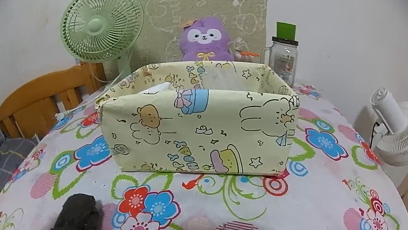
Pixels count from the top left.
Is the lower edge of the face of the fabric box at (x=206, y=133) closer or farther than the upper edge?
Farther
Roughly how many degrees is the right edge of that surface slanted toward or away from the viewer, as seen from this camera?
3° toward
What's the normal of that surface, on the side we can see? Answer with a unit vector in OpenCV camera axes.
[-0.05, 0.47, -0.88]
